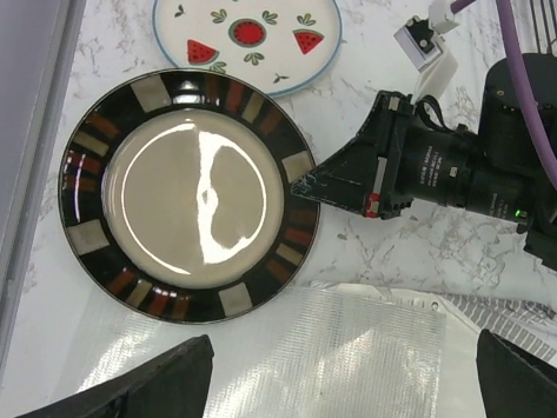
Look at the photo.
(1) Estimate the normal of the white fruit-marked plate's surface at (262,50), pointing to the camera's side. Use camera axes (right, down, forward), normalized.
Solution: x=0.00, y=-0.44, z=-0.90
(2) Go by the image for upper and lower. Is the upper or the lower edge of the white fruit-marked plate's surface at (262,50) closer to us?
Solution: Lower
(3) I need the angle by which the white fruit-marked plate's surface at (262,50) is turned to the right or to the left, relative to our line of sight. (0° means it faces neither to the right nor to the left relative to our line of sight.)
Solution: Left by 1 degree
